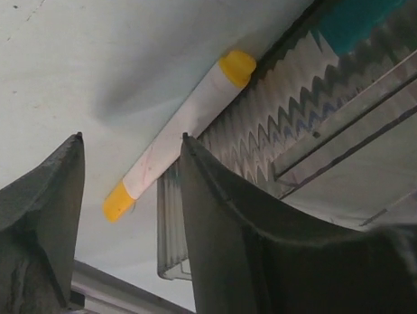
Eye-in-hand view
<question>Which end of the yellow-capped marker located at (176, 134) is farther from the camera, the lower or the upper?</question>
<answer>the lower end</answer>
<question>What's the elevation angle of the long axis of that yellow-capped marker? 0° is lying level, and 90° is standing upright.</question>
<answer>1 degree</answer>
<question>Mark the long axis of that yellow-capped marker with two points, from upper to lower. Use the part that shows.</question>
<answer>(246, 52) and (105, 216)</answer>
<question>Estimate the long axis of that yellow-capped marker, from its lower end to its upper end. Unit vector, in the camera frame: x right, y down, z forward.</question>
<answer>[0.53, -0.52, -0.67]</answer>
